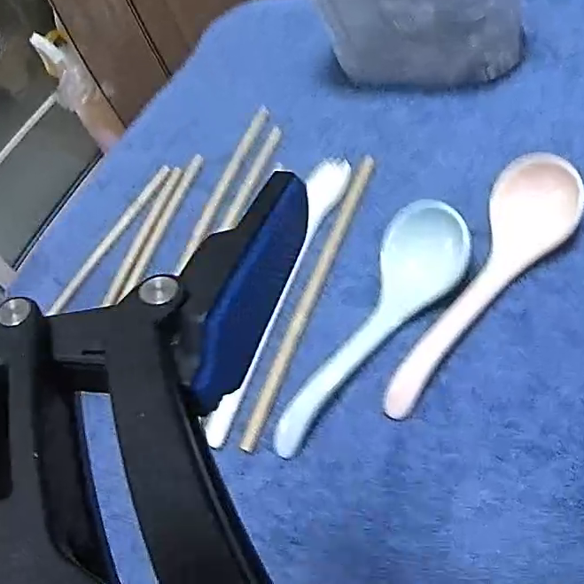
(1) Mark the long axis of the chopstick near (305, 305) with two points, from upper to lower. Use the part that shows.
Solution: (371, 157) and (245, 452)
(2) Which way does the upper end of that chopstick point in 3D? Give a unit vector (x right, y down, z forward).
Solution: x=0.40, y=-0.87, z=0.29
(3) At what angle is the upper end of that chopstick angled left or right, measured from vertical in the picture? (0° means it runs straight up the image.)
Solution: 23° right
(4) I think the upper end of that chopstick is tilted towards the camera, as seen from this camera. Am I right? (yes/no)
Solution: no
